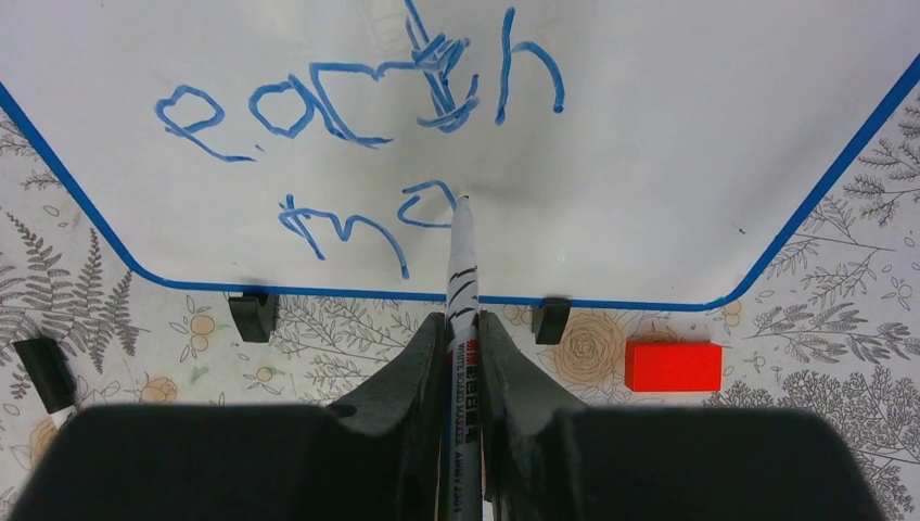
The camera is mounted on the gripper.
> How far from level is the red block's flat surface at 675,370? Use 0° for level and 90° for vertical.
3 degrees
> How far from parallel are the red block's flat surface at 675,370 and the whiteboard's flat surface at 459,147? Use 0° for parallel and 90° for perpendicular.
50 degrees
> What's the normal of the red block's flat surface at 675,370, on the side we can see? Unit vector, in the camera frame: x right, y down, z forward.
[0.03, -0.02, -1.00]
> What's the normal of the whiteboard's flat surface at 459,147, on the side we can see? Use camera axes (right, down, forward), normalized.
[-0.01, 0.76, -0.66]
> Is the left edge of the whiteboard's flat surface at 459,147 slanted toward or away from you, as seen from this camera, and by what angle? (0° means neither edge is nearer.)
1 degree away
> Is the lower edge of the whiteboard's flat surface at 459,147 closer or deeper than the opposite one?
deeper
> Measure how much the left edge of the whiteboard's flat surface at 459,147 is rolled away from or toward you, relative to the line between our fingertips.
0 degrees
